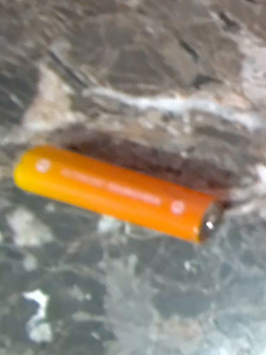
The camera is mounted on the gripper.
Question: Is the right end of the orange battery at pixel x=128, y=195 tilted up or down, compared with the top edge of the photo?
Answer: down

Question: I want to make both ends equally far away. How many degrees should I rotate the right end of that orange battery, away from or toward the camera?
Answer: turn it away from the camera by 33°

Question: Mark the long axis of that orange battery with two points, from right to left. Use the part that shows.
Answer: x=217, y=224 and x=19, y=160

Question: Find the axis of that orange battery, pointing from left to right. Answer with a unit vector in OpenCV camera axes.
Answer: x=0.78, y=0.33, z=-0.53

